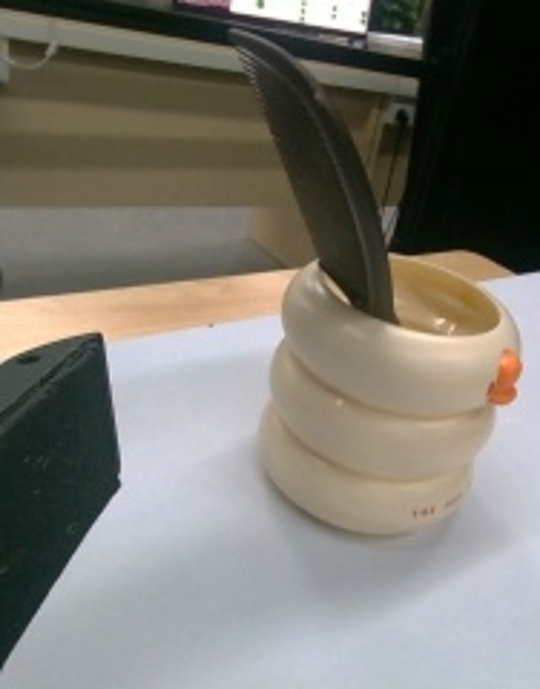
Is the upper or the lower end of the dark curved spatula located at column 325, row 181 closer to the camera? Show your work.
Ends: lower column 383, row 327; upper column 261, row 16
Axis, upper to lower (right, down, forward): (0.38, 0.64, 0.67)
Result: The upper end.
